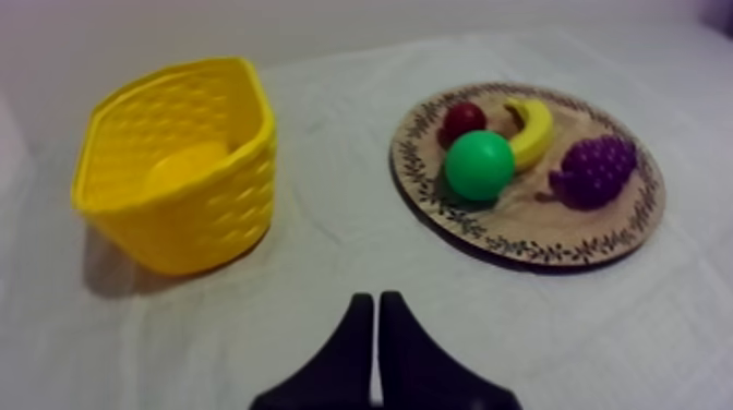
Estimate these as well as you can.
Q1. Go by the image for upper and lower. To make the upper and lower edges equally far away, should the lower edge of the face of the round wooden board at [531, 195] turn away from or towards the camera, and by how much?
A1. Turn it away from the camera by 48°

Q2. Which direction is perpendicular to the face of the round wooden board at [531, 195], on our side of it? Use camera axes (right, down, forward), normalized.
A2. (-0.09, -0.71, -0.69)

